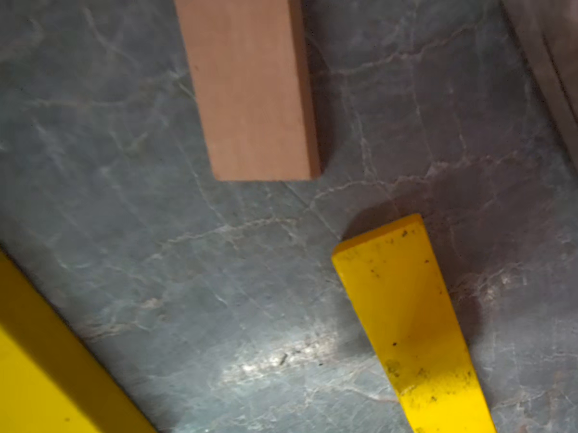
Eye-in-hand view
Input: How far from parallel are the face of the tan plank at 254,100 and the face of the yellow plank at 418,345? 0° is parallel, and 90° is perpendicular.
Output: 2°.
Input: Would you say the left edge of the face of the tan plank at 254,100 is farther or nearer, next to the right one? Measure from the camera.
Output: Farther.
